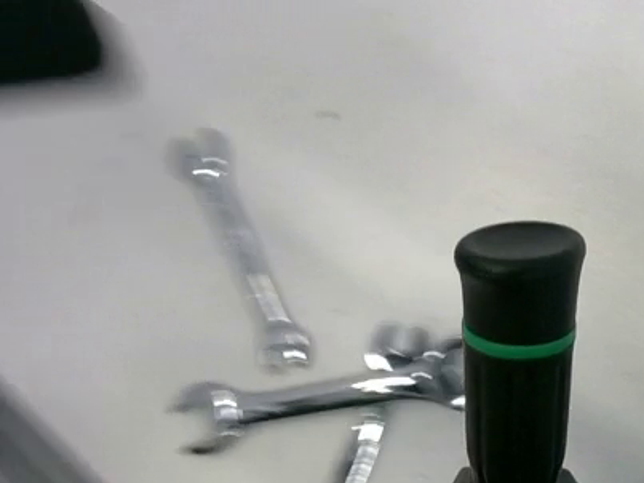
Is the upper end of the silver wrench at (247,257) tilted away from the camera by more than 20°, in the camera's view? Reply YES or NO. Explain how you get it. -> Ends: upper (193,131); lower (296,369)
Axis, lower to upper (right, down, forward): [-0.35, -0.82, 0.45]
Result: YES
